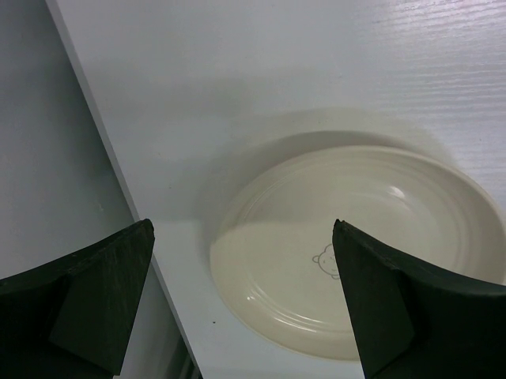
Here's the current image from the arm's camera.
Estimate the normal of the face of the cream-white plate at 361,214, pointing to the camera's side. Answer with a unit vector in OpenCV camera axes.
[-0.13, 0.50, -0.86]

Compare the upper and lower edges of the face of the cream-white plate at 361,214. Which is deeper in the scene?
lower

